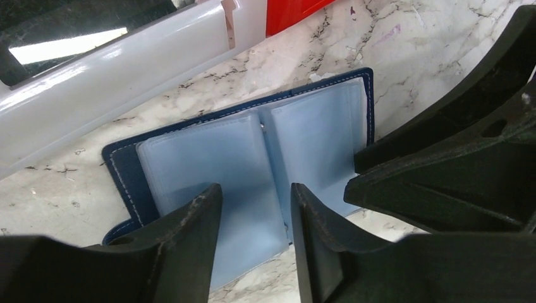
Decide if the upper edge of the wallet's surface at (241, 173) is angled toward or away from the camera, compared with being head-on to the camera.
toward

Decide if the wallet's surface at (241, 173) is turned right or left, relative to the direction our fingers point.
right

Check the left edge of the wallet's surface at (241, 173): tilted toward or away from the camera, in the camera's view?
toward

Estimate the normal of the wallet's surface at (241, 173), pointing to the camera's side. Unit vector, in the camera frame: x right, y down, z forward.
[0.38, 0.22, -0.90]

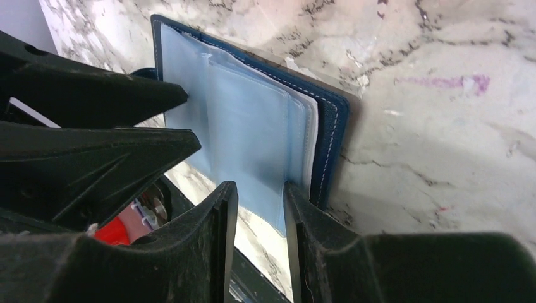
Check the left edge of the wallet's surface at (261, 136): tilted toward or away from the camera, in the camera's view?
away

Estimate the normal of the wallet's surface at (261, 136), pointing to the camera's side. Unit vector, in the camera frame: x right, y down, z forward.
[-0.66, 0.37, -0.66]

